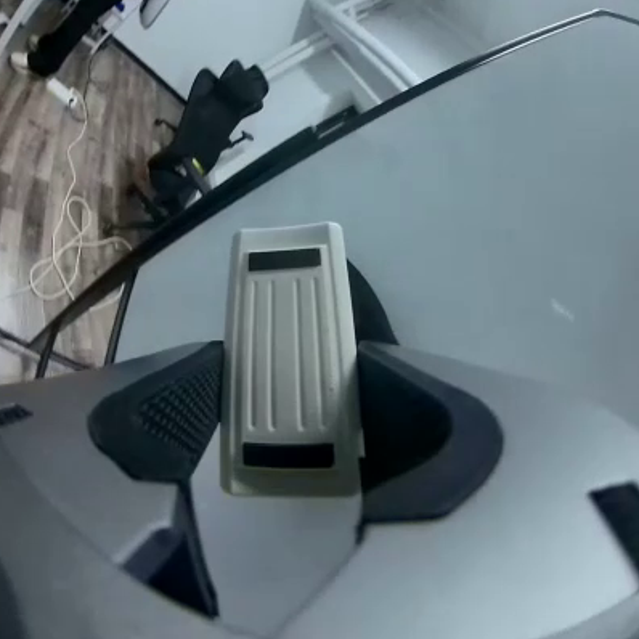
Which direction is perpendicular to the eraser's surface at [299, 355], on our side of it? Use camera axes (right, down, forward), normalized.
x=-0.04, y=-0.11, z=-0.99

